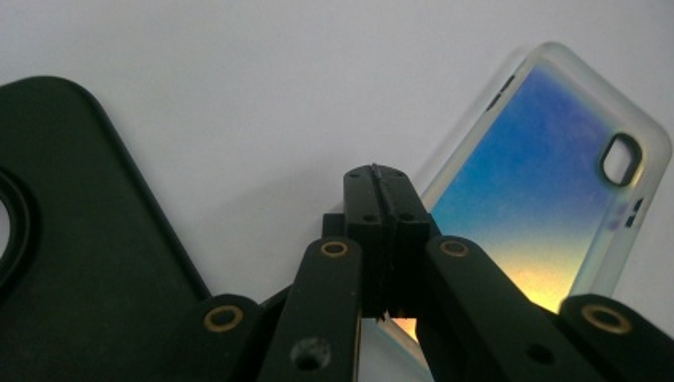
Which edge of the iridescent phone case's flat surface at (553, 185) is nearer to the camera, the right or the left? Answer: left
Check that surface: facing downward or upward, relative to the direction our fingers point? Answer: up
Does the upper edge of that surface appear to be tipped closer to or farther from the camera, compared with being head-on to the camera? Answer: farther
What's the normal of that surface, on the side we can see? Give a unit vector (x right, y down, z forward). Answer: [0.25, -0.27, -0.93]
